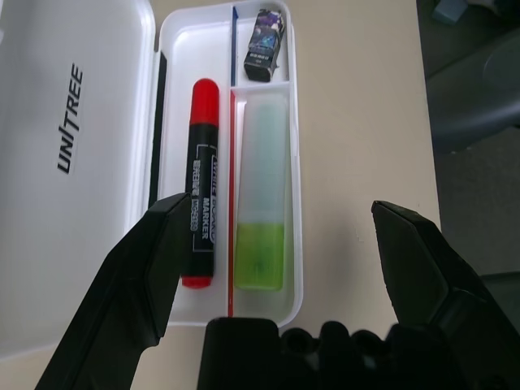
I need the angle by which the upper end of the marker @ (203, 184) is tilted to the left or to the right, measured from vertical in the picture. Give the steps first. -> Ends: upper (204, 78); lower (202, 287)
Result: 0 degrees
